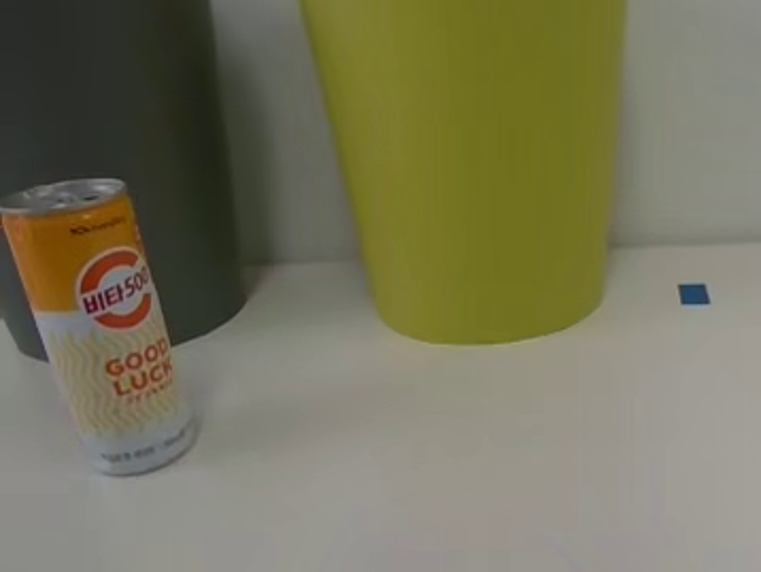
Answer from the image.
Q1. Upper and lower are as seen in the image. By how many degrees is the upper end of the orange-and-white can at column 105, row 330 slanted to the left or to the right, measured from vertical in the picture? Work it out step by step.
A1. Ends: upper column 57, row 183; lower column 150, row 469
Result: 18° to the left

